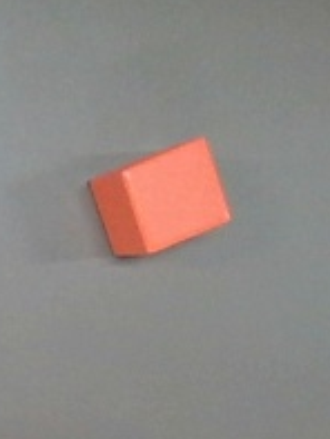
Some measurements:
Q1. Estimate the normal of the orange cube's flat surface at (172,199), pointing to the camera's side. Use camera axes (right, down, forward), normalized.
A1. [0.38, 0.02, -0.92]

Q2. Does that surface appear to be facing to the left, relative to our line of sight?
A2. no

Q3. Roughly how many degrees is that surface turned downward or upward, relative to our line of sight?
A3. 0°

